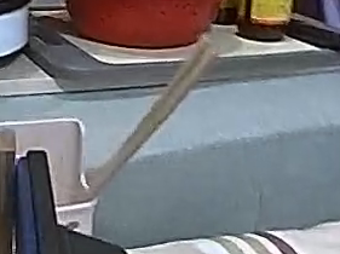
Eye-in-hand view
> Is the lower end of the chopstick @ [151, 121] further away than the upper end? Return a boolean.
true
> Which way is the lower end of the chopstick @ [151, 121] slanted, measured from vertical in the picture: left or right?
left
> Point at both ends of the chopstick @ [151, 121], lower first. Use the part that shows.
[87, 197] and [214, 43]
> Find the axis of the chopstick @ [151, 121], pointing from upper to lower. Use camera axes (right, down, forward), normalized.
(-0.59, 0.70, 0.39)
